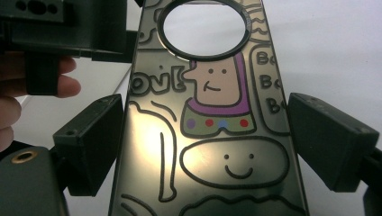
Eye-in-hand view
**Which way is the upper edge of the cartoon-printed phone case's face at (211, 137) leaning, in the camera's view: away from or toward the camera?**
Away from the camera

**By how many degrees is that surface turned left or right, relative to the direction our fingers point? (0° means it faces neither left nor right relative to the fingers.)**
3° left

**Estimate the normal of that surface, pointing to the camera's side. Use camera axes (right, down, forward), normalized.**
x=-0.03, y=-0.41, z=-0.91

